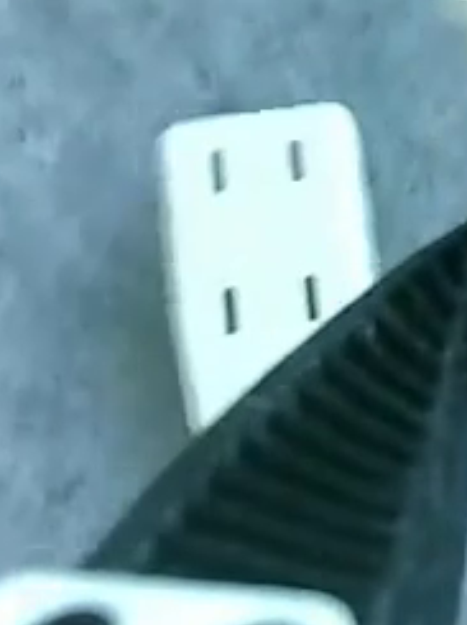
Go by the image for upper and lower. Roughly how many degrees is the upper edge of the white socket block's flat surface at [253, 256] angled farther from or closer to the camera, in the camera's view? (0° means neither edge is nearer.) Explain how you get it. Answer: Normal (right, down, forward): (-0.19, -0.13, -0.97)
Result: farther by 10 deg
